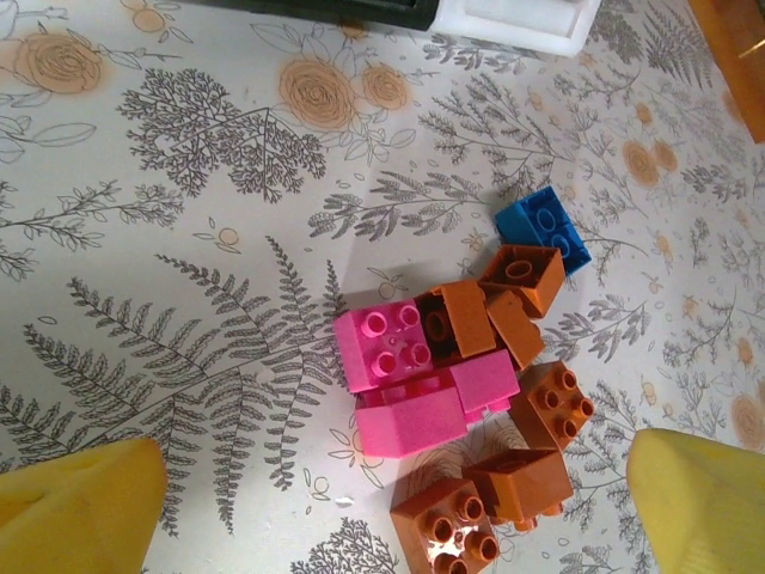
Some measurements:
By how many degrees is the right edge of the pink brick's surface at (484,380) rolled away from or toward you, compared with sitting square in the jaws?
28 deg away from me
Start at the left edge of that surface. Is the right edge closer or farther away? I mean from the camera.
Farther away
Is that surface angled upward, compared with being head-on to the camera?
Yes
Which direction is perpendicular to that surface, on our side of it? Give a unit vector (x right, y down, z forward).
x=0.45, y=-0.29, z=-0.85
